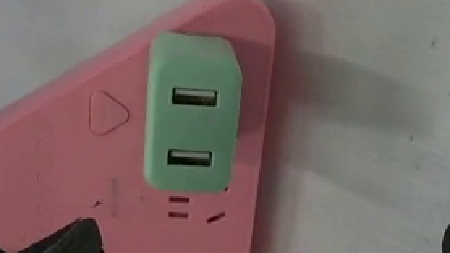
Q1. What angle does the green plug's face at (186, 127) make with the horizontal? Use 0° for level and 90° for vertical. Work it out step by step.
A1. Normal (right, down, forward): (0.09, 0.29, -0.95)
Up: (-0.76, 0.13, -0.64)
Result: 55°

